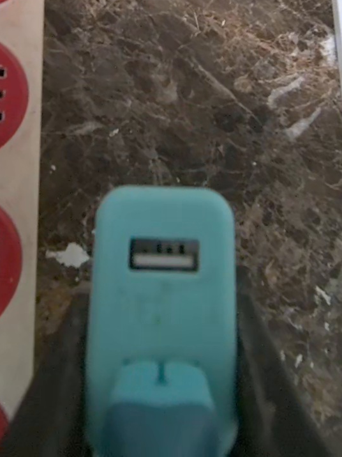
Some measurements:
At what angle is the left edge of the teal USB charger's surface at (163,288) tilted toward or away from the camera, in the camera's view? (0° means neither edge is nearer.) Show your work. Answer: Normal (right, down, forward): x=0.03, y=-0.01, z=-1.00
Result: toward by 1°
